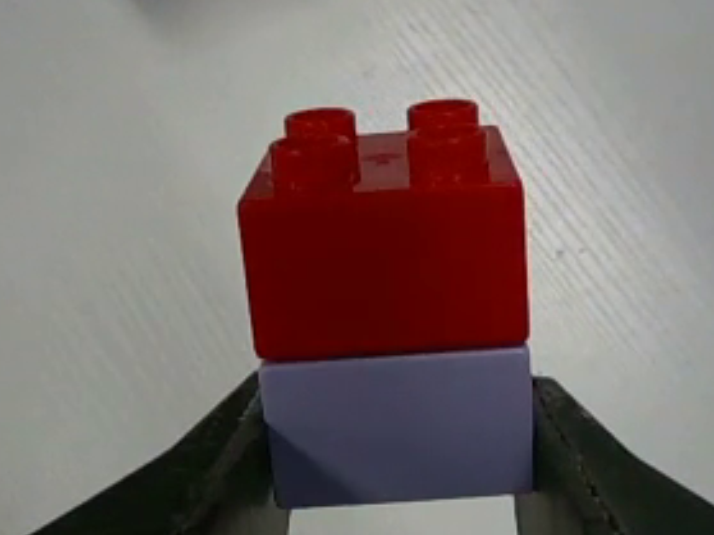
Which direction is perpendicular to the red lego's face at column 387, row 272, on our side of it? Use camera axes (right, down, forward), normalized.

x=-0.09, y=0.29, z=-0.95

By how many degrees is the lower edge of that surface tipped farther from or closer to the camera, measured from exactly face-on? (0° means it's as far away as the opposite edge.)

17° farther

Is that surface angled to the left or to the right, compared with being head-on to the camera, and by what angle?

4° left

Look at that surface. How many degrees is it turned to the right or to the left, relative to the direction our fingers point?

2° left

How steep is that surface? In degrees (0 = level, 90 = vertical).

34°

